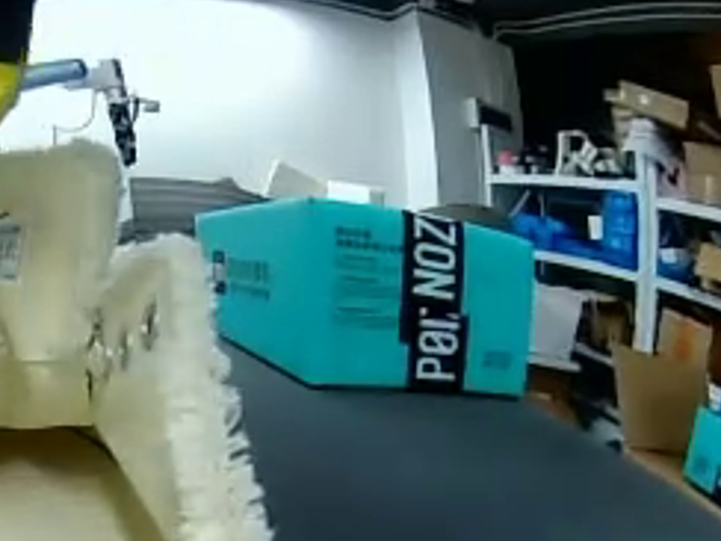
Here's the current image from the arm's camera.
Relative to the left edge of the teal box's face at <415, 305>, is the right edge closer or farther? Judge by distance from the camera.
Farther
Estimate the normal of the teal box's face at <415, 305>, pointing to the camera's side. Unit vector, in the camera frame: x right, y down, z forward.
(0.47, 0.07, -0.88)
